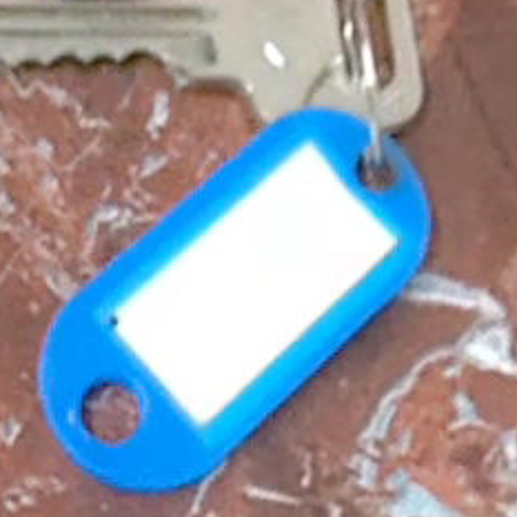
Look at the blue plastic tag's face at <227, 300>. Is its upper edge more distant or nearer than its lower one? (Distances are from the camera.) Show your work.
Normal (right, down, forward): x=0.21, y=-0.39, z=-0.90
Result: More distant.
